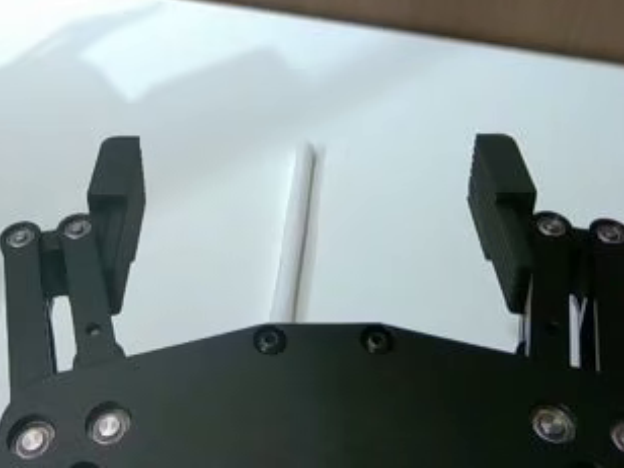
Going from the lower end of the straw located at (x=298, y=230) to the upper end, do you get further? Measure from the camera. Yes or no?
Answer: Yes
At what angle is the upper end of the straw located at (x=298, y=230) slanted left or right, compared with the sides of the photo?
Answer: 8 deg right
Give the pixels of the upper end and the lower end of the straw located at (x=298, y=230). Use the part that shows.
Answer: (x=310, y=143) and (x=285, y=323)
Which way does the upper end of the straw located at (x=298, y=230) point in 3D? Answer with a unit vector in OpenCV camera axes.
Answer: [0.10, -0.74, 0.67]
